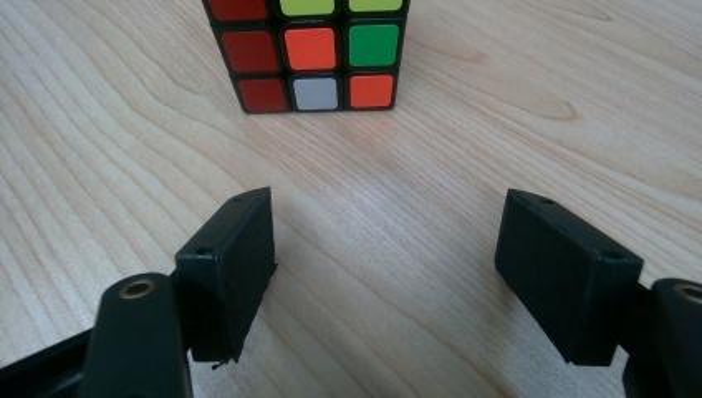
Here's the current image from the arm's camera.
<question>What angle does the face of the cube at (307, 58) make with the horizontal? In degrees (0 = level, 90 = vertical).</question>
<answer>89°.</answer>
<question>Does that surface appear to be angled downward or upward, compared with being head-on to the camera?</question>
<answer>Downward.</answer>
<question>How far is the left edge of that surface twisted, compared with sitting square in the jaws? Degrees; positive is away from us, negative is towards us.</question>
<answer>-2</answer>
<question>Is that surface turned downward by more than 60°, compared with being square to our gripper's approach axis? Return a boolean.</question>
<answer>False</answer>
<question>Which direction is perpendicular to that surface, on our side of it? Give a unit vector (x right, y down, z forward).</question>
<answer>x=0.03, y=0.86, z=-0.51</answer>
